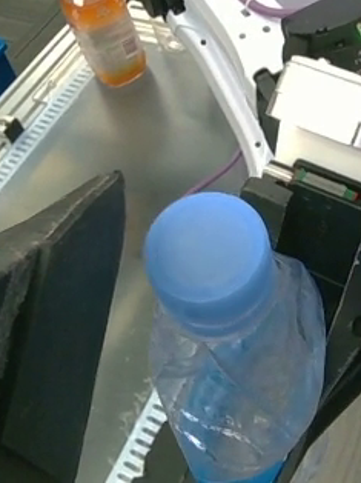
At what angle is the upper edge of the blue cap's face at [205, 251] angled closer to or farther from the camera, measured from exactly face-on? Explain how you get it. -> Normal (right, down, forward): (-0.11, -0.44, -0.89)
Result: Farther by 25 degrees
